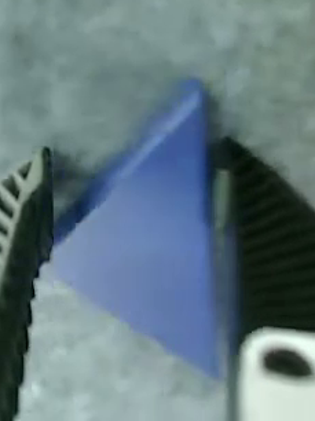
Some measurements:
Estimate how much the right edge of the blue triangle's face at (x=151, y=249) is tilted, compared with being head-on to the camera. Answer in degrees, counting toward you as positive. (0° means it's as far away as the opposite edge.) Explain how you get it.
Normal (right, down, forward): x=0.07, y=0.61, z=-0.79
Result: -5
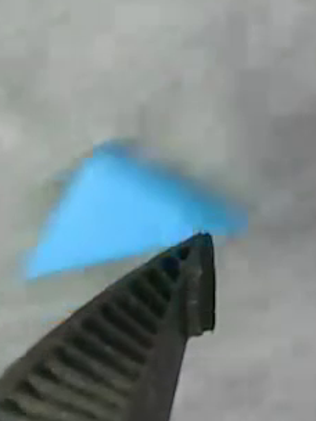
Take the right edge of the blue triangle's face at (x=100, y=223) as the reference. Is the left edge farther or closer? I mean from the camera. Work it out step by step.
Normal (right, down, forward): x=-0.16, y=0.28, z=-0.95
Result: farther
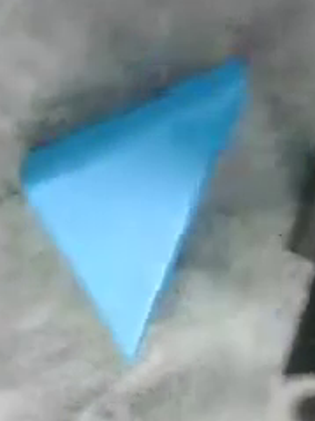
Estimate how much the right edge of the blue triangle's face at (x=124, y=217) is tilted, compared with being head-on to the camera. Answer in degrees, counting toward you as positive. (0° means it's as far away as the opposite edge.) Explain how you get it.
Normal (right, down, forward): x=-0.03, y=0.57, z=-0.82
Result: 4
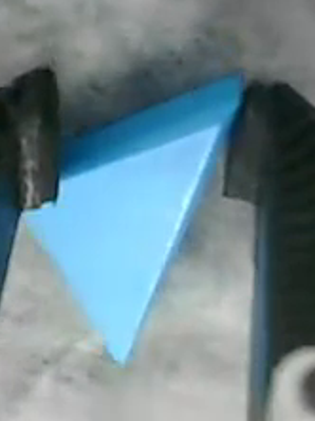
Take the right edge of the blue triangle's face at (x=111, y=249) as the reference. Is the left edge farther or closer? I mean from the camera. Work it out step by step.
Normal (right, down, forward): x=-0.22, y=0.67, z=-0.71
Result: farther
